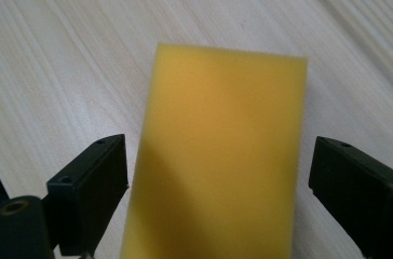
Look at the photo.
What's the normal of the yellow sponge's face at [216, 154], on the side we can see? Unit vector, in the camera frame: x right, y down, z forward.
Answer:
(-0.05, -0.12, -0.99)
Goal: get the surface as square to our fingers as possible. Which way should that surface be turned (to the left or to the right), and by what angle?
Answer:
turn it 4° to the right
